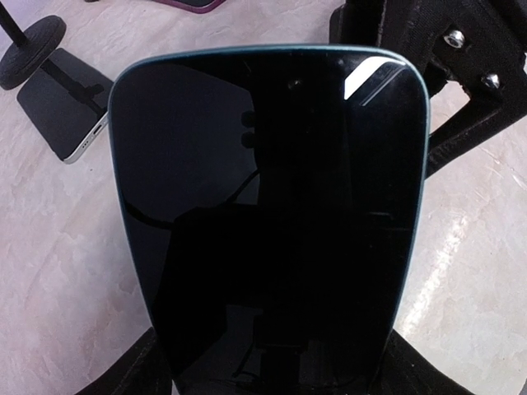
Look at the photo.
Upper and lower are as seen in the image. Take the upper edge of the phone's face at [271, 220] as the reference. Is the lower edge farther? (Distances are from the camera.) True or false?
True

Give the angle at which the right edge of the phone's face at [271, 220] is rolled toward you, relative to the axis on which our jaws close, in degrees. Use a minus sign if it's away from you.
6

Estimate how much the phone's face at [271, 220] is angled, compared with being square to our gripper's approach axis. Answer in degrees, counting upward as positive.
9

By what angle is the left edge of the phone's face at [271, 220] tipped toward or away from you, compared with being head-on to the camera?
Away from me by 5 degrees

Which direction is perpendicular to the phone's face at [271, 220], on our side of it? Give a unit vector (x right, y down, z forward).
x=-0.11, y=0.30, z=-0.95

